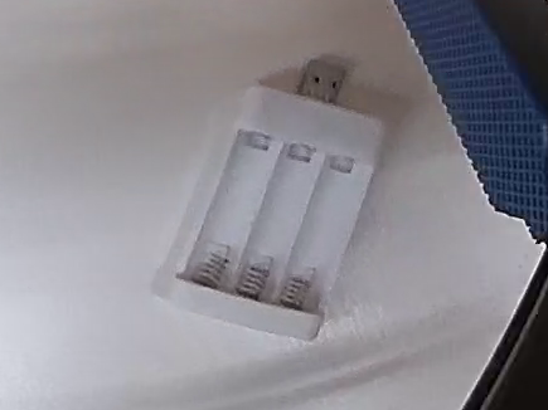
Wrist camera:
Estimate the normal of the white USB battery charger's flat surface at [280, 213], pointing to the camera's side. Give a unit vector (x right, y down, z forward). [0.20, 0.09, -0.98]
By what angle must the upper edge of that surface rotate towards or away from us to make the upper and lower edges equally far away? turn it away from us by 6 degrees
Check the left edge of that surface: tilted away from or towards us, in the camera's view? towards us
